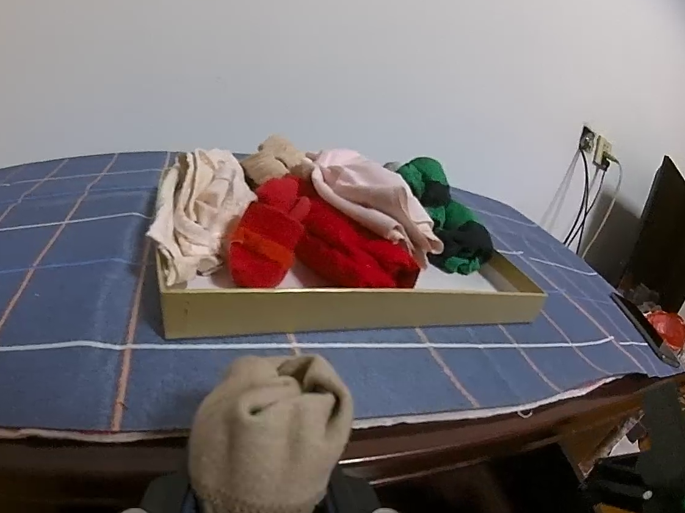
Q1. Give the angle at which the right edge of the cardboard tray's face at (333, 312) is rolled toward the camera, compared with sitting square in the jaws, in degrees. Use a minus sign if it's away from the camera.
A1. -12

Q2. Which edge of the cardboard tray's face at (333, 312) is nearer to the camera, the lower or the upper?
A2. the upper edge

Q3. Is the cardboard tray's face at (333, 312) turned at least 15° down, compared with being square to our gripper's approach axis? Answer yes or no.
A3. yes

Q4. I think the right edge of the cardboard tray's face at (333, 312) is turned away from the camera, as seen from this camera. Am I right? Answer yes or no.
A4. yes

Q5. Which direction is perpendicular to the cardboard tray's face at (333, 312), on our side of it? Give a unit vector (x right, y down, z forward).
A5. [0.38, 0.47, -0.80]

